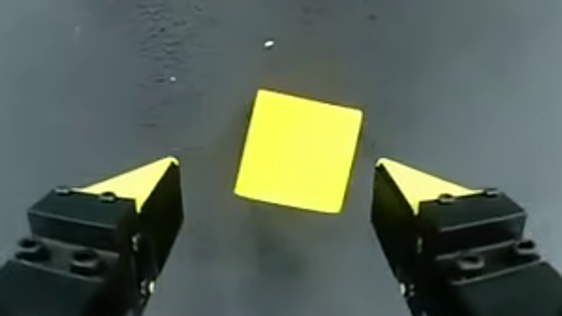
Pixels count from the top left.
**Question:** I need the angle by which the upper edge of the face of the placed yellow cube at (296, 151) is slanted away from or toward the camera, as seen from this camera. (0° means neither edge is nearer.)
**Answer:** Toward by 4°

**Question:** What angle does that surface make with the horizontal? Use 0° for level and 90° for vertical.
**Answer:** 3°

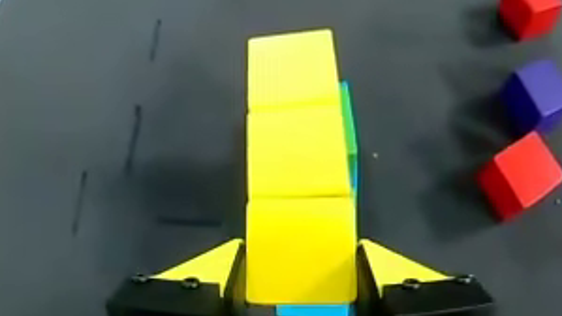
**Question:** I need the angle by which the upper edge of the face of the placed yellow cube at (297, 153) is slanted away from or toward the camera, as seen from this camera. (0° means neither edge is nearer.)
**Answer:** Away by 20°

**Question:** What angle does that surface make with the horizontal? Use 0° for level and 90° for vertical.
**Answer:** 1°

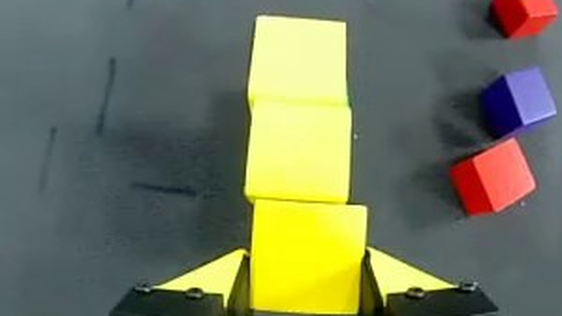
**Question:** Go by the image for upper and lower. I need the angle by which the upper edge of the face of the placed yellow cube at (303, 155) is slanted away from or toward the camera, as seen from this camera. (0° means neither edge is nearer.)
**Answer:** Away by 28°

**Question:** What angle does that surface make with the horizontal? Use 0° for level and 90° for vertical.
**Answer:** 16°

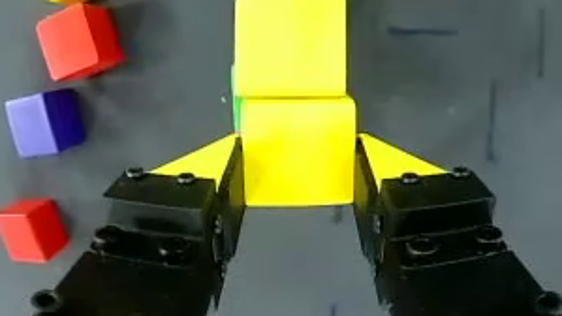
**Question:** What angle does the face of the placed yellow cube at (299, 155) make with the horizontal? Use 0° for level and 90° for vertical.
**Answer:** 2°

